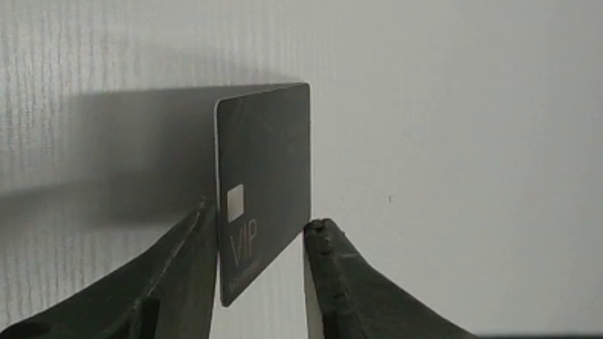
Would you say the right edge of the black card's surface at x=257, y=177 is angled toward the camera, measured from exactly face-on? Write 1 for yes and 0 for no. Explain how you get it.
Normal (right, down, forward): (0.95, 0.03, -0.31)
Result: 0
